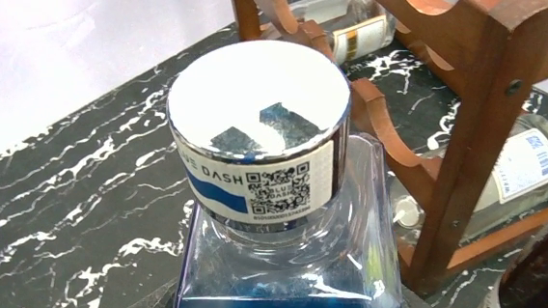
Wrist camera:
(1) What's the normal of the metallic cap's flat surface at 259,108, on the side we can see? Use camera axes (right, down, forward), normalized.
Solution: (-0.07, -0.65, -0.76)
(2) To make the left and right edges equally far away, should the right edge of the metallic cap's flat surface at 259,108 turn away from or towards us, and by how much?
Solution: turn it away from us by 8 degrees
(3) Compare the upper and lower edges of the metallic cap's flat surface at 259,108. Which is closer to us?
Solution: lower
